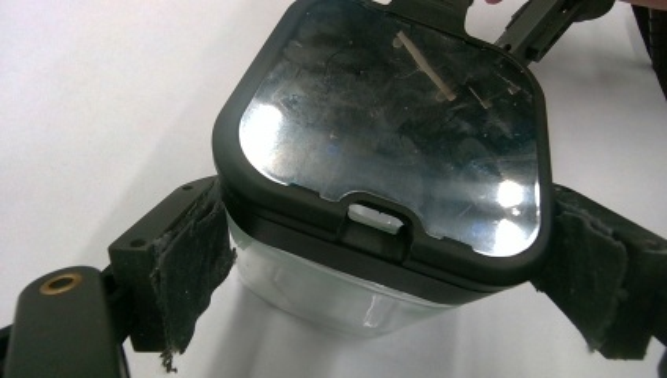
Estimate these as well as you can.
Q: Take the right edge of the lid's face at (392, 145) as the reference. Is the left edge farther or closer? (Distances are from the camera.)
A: closer
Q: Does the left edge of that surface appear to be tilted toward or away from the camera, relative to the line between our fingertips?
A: toward
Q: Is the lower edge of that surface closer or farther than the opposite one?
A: closer
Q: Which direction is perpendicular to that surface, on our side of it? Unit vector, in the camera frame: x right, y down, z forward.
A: [0.17, -0.48, -0.86]
